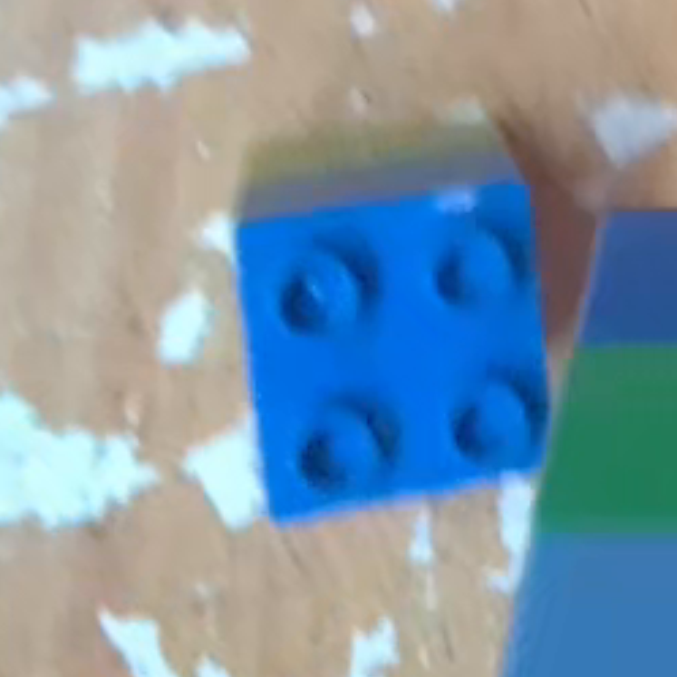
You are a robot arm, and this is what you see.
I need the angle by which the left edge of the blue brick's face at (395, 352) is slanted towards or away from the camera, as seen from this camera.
Towards by 4 degrees

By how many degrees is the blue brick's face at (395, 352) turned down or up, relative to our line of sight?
Down by 16 degrees

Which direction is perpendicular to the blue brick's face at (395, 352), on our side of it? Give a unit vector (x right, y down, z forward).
x=0.03, y=0.27, z=-0.96

